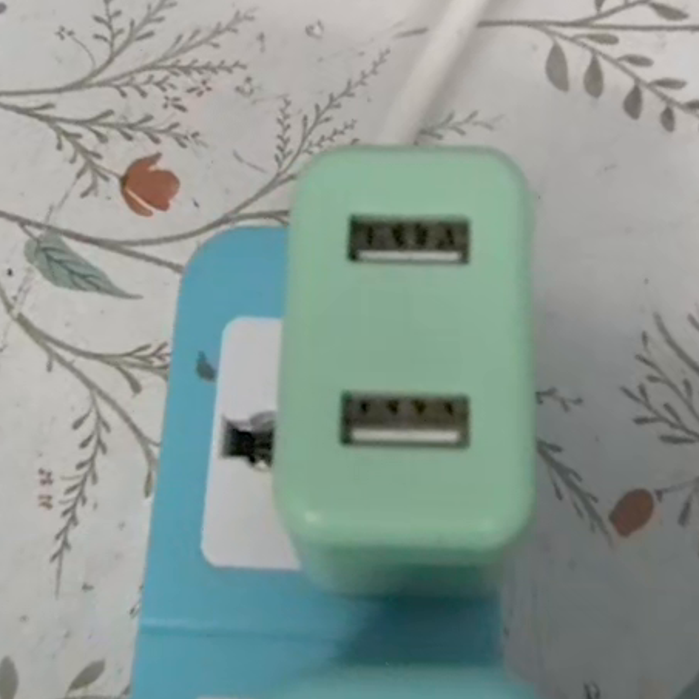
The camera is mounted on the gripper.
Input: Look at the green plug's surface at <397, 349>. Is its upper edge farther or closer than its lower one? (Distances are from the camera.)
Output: farther
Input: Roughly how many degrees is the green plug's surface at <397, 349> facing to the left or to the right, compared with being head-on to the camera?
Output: left by 2°
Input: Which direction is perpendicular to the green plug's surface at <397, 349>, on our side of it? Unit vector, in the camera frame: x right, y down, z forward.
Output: x=-0.07, y=-0.29, z=-0.95
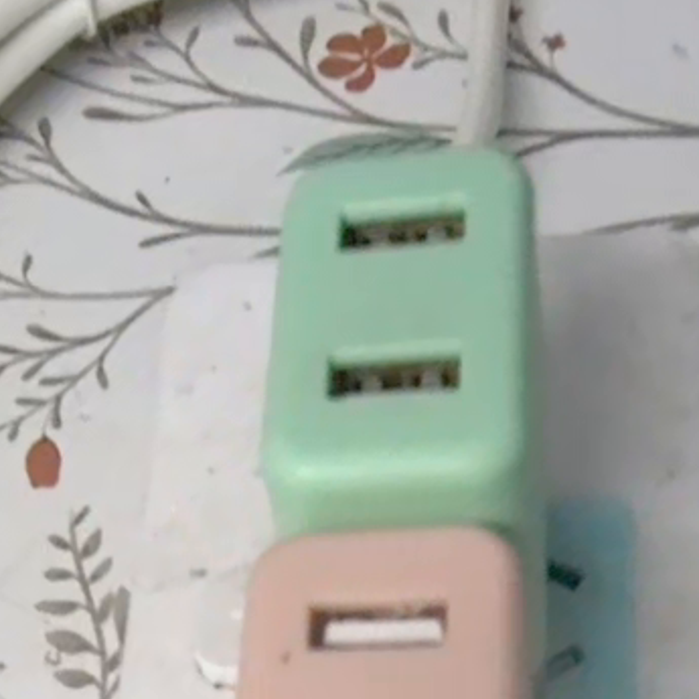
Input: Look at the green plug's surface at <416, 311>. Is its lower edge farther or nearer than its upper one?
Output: nearer
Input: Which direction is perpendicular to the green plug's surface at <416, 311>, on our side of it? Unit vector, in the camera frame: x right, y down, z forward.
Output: x=-0.13, y=-0.72, z=-0.68
